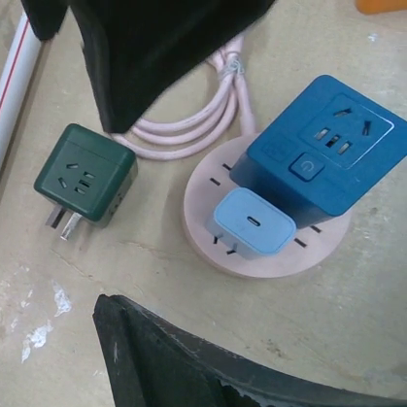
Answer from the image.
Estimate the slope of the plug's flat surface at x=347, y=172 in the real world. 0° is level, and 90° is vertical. 0 deg
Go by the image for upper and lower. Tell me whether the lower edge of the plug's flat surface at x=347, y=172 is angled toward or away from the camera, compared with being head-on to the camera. Toward the camera
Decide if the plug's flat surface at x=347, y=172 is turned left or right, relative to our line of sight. Right
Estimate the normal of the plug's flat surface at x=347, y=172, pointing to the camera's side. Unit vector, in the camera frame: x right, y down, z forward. [0.10, -0.17, -0.98]
